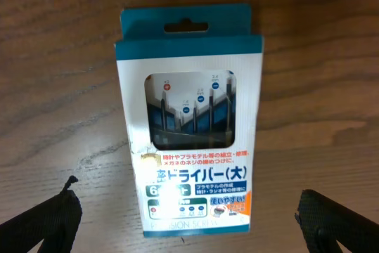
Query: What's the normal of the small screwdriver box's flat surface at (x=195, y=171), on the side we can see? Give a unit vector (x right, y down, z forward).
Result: [0.02, 0.35, -0.94]
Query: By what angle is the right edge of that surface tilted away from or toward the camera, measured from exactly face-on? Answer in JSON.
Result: {"direction": "away", "degrees": 3}
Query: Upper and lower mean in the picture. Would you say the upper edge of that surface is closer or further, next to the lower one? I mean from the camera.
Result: Closer.
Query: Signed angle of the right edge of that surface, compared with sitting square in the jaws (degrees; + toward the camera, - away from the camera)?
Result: -1
